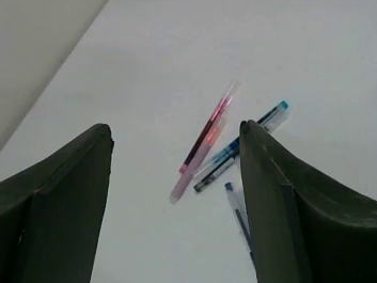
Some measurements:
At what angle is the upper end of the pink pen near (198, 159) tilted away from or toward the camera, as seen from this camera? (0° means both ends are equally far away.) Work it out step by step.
Ends: upper (224, 117); lower (171, 202)
Axis, lower to upper (right, down, forward): (0.54, -0.83, 0.16)
Result: Away from the camera by 8 degrees

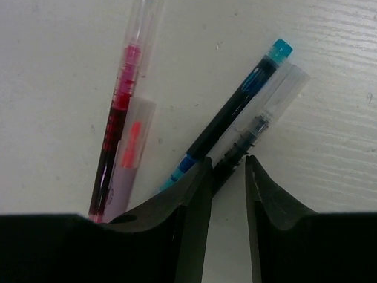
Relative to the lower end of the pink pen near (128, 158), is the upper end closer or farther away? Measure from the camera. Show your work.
Ends: upper (143, 98); lower (111, 223)
Axis, lower to upper (right, down, forward): (0.25, -0.96, -0.15)
Result: Closer

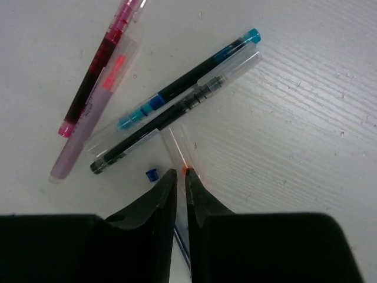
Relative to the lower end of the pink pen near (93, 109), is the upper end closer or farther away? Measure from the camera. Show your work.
Ends: upper (131, 39); lower (54, 182)
Axis, lower to upper (right, down, forward): (0.51, -0.85, -0.10)
Result: Closer

